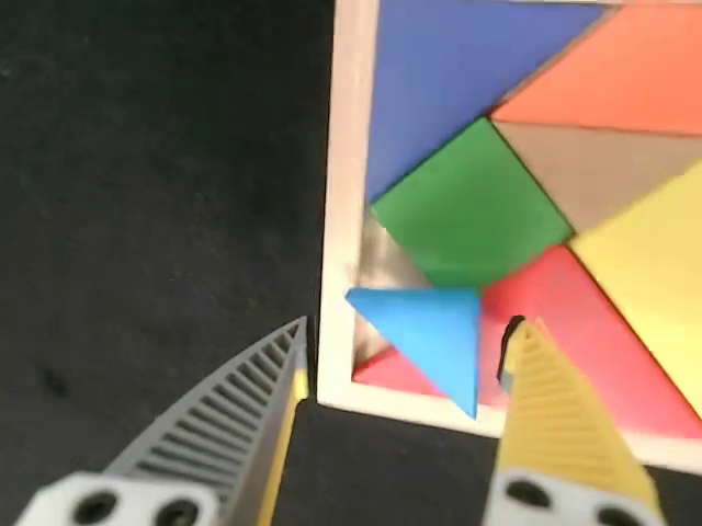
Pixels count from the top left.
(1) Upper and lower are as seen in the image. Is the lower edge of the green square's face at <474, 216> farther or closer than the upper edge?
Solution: Farther
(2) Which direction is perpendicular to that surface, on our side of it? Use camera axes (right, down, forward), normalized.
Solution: (-0.18, 0.36, -0.91)
